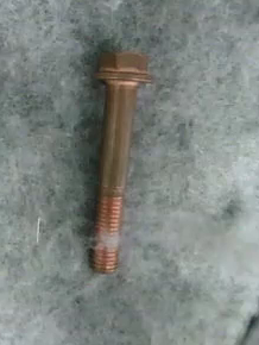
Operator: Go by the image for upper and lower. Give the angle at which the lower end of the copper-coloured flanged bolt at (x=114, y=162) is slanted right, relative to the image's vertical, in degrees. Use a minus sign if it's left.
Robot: -6
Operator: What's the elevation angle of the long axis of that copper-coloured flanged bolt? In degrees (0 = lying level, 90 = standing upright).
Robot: 4 degrees
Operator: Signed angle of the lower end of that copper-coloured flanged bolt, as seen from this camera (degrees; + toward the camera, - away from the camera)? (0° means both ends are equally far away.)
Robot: -7
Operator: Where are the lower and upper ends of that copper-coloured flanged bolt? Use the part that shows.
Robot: (x=103, y=273) and (x=125, y=52)
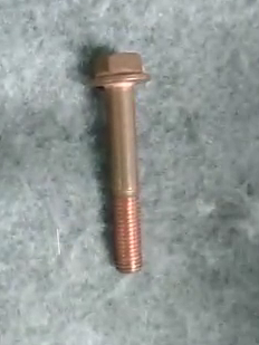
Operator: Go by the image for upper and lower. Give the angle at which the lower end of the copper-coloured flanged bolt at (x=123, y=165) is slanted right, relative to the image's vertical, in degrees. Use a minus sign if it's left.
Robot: 3
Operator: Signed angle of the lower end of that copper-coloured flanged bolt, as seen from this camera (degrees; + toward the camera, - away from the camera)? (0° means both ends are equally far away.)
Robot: -6
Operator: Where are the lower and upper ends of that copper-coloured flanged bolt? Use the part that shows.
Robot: (x=129, y=273) and (x=118, y=53)
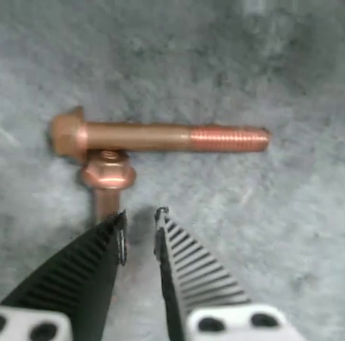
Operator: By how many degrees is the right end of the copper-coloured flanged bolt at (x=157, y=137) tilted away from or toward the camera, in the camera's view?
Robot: Away by 5 degrees
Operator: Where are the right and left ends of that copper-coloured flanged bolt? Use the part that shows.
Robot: (x=269, y=140) and (x=50, y=134)
